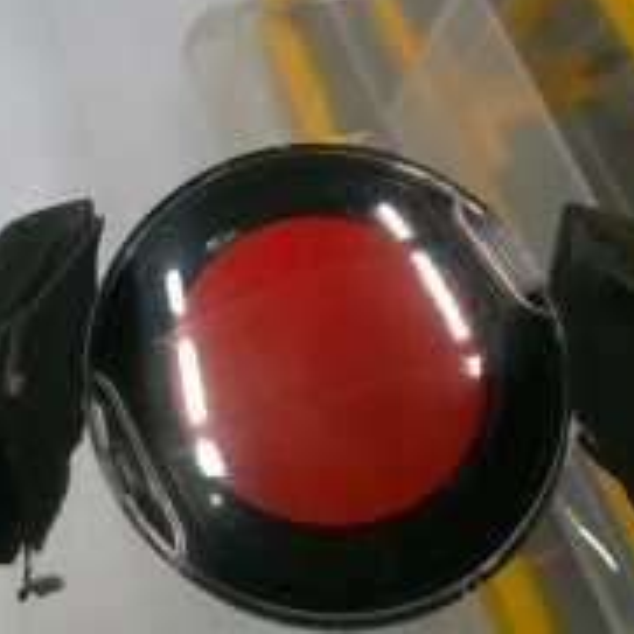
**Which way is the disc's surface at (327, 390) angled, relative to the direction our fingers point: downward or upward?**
upward

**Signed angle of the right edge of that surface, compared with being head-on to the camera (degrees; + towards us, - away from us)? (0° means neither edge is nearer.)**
-3

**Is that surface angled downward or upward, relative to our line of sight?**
upward

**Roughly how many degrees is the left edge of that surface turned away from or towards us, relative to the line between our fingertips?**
3° away from us

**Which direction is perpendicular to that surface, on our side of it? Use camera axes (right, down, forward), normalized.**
(0.04, -0.31, -0.95)

